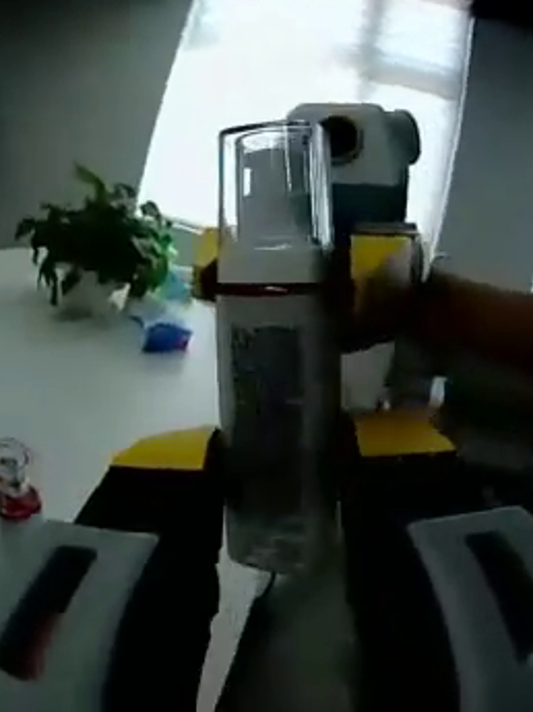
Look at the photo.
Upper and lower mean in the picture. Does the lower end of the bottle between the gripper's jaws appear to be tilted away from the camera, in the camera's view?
yes
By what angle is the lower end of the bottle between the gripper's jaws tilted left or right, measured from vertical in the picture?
right by 1°
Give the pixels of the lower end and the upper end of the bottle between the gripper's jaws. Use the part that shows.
[281, 573] and [275, 122]
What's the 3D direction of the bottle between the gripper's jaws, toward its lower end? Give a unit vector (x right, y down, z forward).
x=0.02, y=0.98, z=0.19
